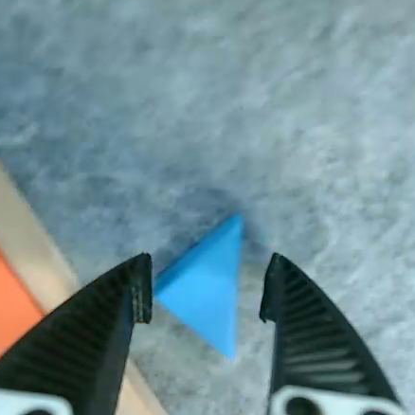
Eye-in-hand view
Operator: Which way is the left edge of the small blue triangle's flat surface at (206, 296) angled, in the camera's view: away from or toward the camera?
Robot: Toward
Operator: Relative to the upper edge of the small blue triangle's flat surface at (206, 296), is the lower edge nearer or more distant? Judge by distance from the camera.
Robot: More distant
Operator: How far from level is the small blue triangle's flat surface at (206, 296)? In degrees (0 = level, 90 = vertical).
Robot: 10 degrees
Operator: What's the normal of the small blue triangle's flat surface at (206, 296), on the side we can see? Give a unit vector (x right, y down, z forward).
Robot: (0.17, 0.37, -0.91)
